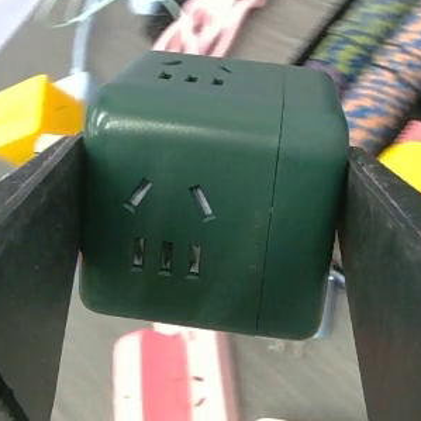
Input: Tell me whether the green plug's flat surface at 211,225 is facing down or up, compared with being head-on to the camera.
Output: down
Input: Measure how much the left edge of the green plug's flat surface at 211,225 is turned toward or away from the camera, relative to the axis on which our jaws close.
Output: 6° away
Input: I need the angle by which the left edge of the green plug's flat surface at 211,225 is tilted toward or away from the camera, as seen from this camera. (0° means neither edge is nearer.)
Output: 7° away
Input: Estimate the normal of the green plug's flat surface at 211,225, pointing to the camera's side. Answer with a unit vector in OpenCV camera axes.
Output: [-0.12, 0.35, -0.93]
